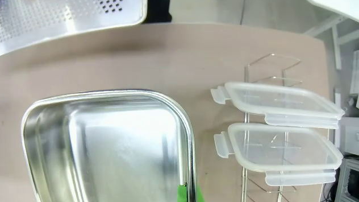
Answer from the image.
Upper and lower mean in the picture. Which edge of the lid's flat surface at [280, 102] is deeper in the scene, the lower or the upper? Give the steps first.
Normal (right, down, forward): x=0.02, y=-0.95, z=-0.30
Result: the upper edge
